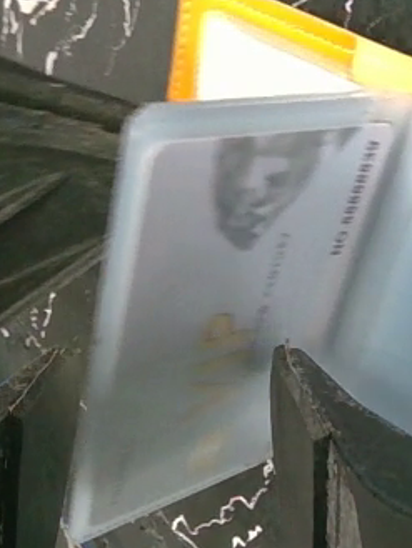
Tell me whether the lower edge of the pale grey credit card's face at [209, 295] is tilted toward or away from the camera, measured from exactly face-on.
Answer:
Away
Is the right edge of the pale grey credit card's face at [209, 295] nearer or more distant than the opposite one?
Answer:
More distant
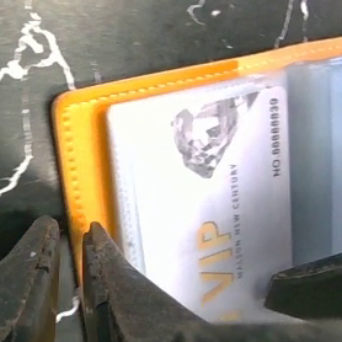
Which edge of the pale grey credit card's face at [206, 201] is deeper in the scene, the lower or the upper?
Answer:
Lower
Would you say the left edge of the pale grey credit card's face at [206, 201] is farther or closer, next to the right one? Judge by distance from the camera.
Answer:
Closer
